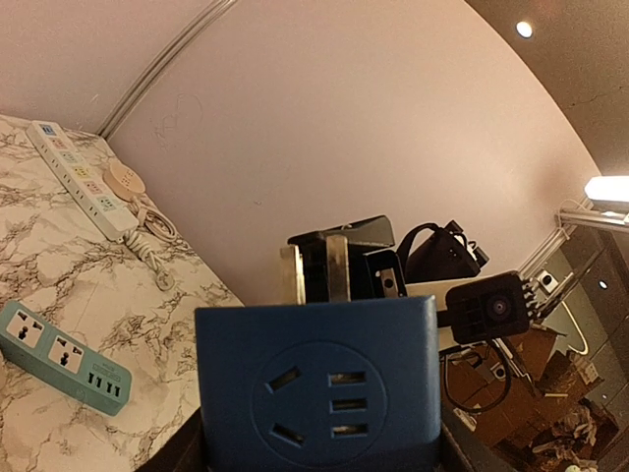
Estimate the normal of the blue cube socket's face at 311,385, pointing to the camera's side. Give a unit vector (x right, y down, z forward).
(-0.03, -0.22, -0.98)
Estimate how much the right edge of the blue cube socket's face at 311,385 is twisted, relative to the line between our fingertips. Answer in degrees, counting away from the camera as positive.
0
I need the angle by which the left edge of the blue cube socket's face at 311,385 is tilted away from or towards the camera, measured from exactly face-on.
Away from the camera by 2°
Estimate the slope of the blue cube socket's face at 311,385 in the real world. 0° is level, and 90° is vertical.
75°
